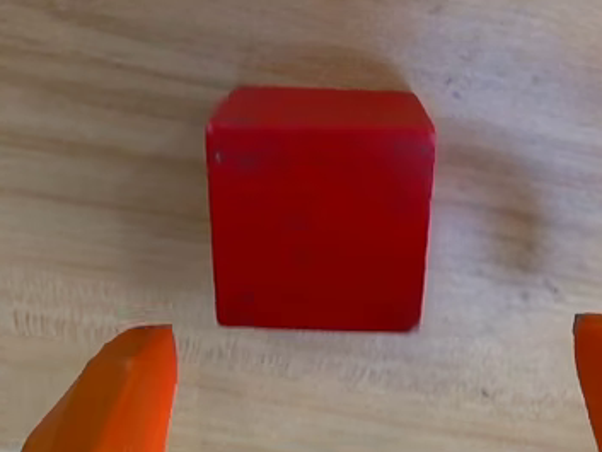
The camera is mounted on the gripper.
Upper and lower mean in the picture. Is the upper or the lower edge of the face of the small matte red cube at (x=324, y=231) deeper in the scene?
Lower

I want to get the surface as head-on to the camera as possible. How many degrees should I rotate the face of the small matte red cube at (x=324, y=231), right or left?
Turn it right by 1 deg

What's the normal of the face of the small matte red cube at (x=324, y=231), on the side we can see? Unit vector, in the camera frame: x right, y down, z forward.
[-0.05, 0.36, -0.93]

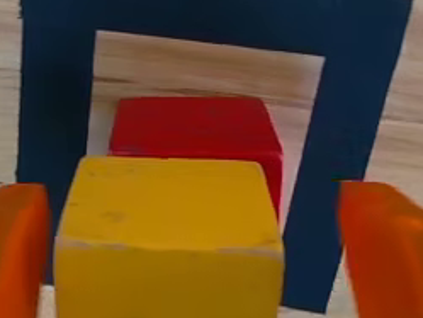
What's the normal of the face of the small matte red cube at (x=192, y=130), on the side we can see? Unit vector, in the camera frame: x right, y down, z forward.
[0.01, -0.92, -0.39]

